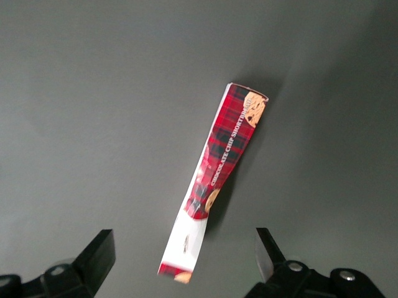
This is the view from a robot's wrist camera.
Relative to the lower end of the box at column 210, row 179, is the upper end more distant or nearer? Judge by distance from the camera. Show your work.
Ends: upper column 247, row 87; lower column 169, row 278
Axis, lower to upper (right, down, forward): [0.34, -0.91, -0.24]
Result: nearer

